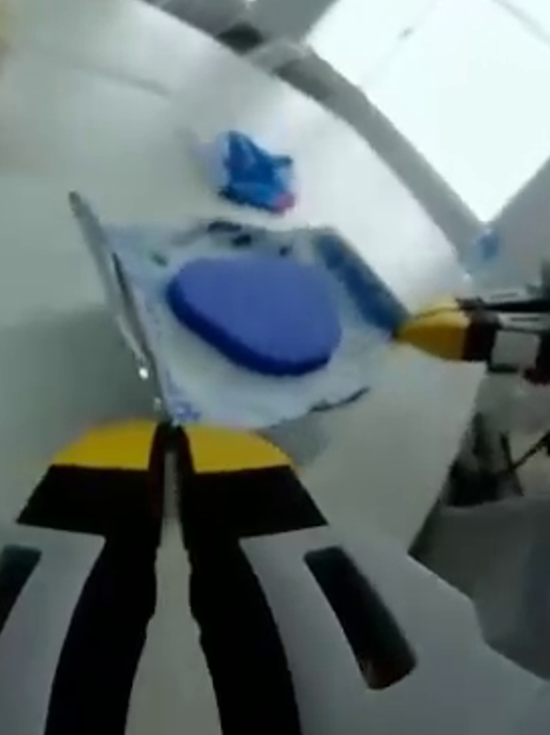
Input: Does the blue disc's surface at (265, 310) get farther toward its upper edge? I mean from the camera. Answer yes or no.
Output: yes
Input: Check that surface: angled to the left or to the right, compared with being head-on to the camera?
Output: right
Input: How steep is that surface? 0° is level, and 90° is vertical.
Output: 9 degrees
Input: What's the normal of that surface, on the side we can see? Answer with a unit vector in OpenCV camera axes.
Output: [0.56, -0.57, -0.60]
